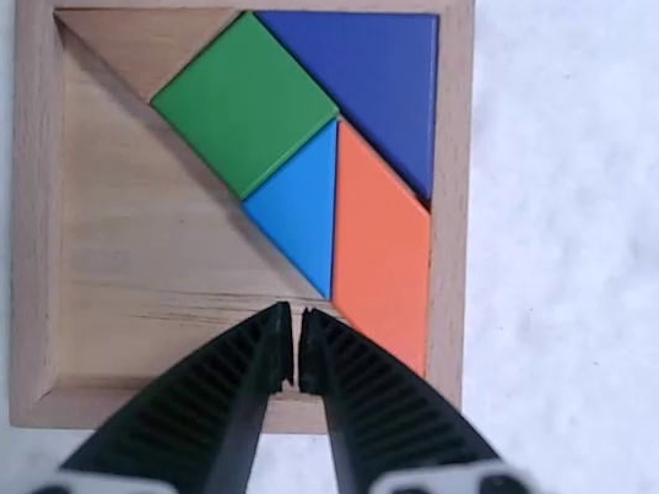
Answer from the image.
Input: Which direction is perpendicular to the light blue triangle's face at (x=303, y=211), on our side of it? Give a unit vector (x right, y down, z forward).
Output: (0.02, 0.04, -1.00)
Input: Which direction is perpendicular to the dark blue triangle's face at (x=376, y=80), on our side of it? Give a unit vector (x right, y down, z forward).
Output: (0.04, 0.01, -1.00)
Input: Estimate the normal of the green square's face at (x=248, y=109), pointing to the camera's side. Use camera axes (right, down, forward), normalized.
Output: (-0.02, 0.02, -1.00)
